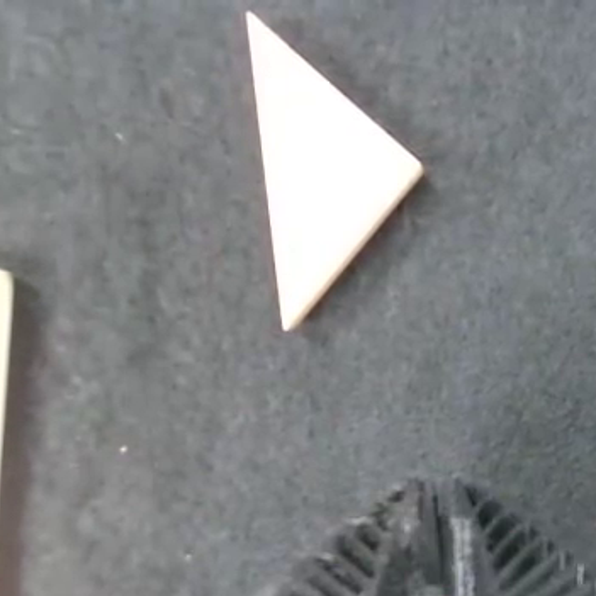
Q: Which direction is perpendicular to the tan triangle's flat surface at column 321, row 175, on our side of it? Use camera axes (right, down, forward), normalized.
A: [-0.23, 0.05, -0.97]
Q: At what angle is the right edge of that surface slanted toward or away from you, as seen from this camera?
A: 11 degrees toward me.
